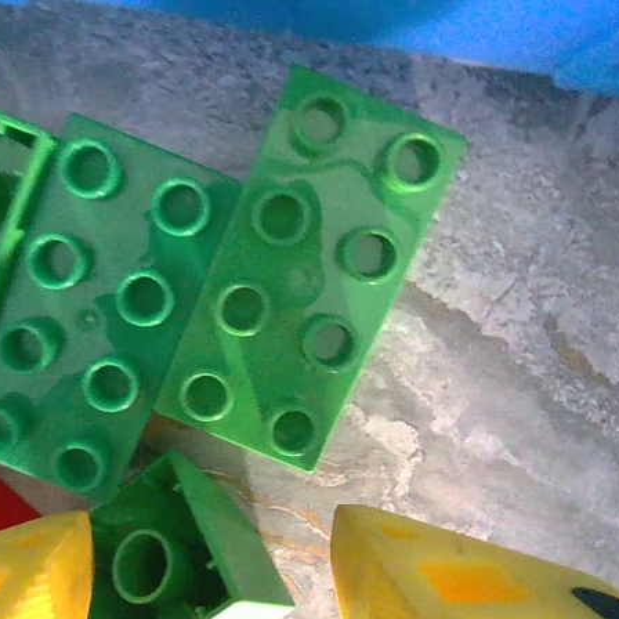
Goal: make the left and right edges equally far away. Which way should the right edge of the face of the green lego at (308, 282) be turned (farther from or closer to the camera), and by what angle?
turn it closer to the camera by 10 degrees
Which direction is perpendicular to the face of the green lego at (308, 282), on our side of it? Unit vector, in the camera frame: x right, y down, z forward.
x=0.17, y=0.12, z=-0.98
